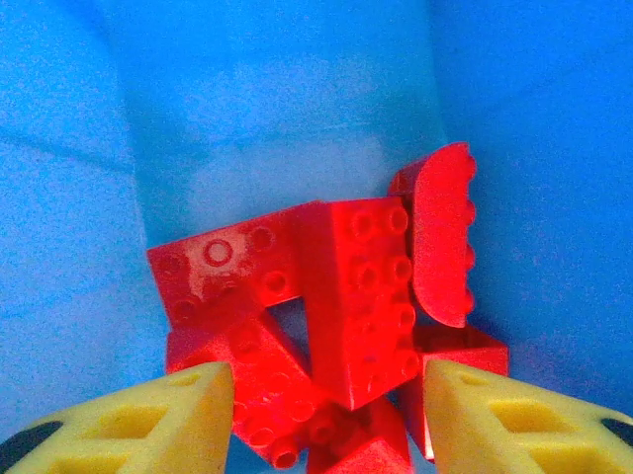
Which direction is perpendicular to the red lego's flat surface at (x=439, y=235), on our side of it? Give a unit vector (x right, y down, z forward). x=0.12, y=0.05, z=-0.99
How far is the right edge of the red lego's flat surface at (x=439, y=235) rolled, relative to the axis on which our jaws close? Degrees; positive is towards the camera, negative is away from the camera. -8
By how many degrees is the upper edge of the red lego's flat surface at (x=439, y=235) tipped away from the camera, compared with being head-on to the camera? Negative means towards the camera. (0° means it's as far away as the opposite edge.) -3
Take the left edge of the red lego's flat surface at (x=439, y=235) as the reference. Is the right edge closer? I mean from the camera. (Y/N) N
